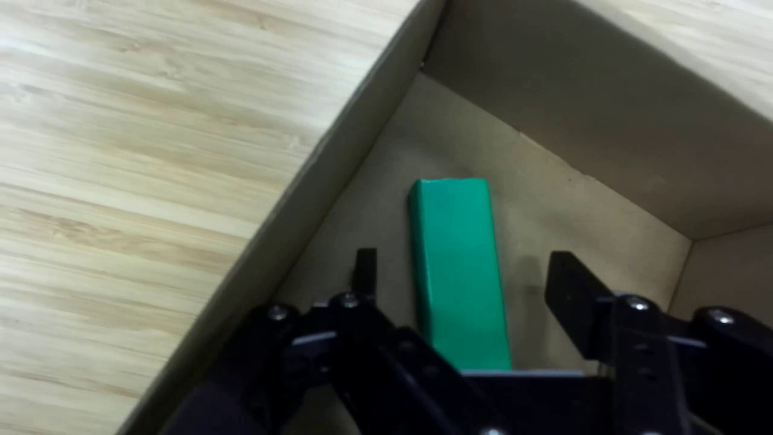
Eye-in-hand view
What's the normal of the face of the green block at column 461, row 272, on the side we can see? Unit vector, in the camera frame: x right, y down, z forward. (0.08, -0.20, -0.98)
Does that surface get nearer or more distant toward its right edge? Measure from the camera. More distant
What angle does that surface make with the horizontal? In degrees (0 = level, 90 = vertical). 5°
